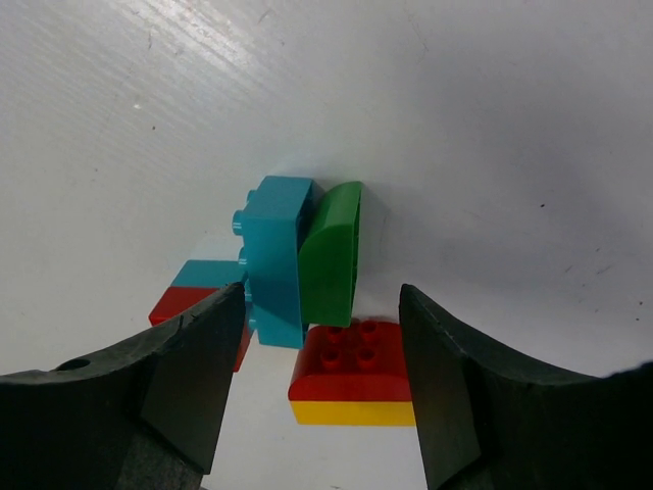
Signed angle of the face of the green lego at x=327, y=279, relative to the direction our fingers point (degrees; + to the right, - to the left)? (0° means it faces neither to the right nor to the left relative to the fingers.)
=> -9
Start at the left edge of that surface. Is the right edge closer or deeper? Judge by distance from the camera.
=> Closer.
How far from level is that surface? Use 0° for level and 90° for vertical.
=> 2 degrees.
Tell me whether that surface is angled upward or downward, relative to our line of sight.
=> Downward.
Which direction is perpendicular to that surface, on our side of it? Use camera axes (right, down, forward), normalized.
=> [-0.18, 0.56, -0.81]
